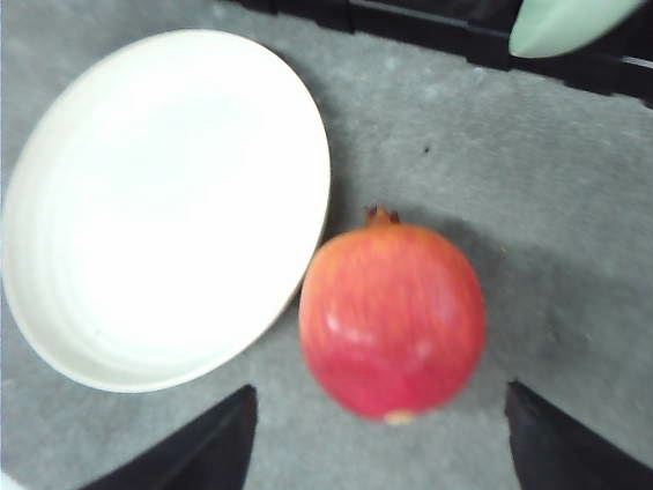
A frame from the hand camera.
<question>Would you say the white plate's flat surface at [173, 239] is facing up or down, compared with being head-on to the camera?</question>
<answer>up</answer>
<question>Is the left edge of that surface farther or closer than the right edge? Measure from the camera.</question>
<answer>farther</answer>
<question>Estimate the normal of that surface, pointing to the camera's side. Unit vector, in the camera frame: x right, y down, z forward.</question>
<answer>[-0.35, -0.29, -0.89]</answer>
